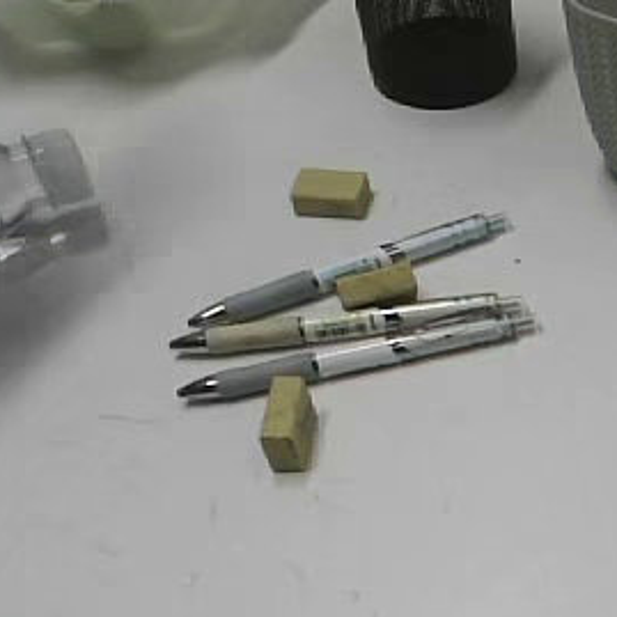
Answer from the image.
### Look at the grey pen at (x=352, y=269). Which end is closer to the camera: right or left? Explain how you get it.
Ends: right (x=506, y=216); left (x=189, y=325)
Axis, left to right (right, down, forward): [0.92, -0.36, 0.11]
Result: Left

